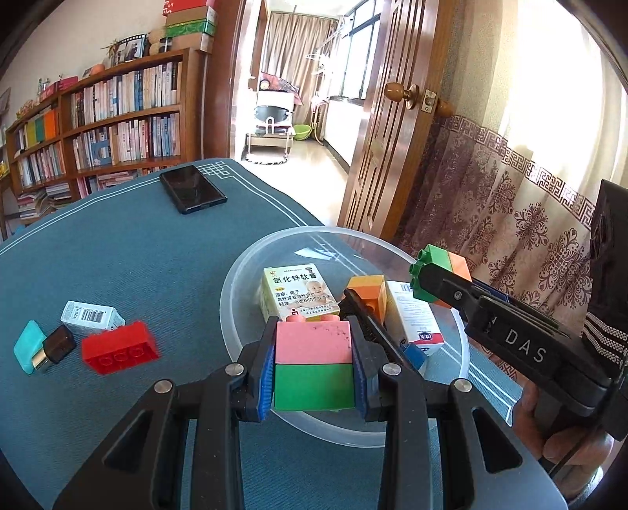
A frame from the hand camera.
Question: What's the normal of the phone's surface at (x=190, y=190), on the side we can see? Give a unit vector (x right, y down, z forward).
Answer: (0.21, -0.74, -0.64)

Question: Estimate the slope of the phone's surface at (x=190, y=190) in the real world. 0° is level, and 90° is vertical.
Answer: 2 degrees.

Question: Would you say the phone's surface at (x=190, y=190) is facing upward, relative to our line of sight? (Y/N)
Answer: Y

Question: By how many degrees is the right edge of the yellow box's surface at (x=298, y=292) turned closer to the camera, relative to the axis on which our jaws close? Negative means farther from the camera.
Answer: -11

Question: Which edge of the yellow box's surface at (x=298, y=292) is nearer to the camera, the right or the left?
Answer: Left.

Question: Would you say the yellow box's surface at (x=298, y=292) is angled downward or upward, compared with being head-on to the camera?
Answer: Up.

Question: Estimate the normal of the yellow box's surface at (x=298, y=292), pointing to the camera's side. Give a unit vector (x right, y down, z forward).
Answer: (0.22, -0.74, -0.64)

